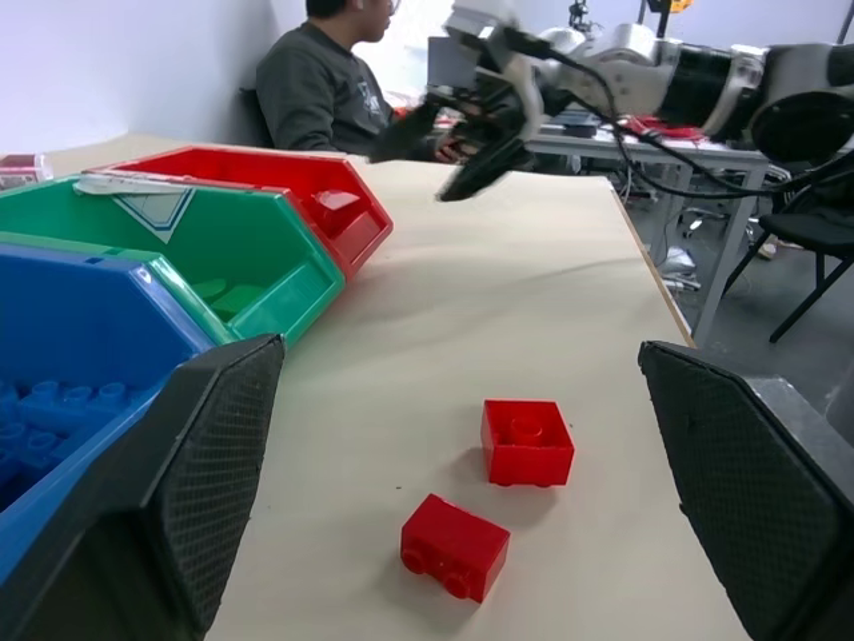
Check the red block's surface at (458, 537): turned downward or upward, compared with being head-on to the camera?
Up.
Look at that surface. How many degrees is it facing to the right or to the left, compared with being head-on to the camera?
Right by 8 degrees.
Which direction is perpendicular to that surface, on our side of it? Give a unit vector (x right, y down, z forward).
(0.07, -0.87, -0.48)
